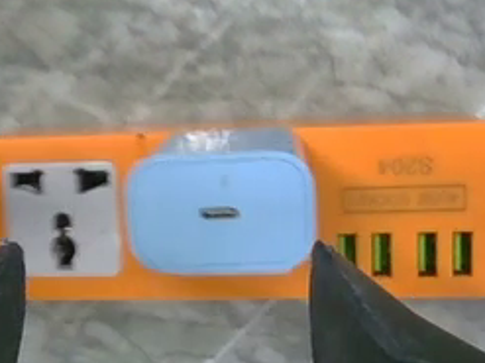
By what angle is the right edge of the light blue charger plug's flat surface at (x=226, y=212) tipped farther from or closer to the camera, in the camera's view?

5° closer

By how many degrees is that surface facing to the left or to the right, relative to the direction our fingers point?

9° left

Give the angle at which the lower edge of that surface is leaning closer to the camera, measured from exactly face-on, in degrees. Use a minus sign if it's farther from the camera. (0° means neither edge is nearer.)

-11

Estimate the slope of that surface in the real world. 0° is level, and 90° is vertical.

0°

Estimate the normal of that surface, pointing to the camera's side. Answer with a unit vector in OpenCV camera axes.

(-0.06, 0.16, -0.99)

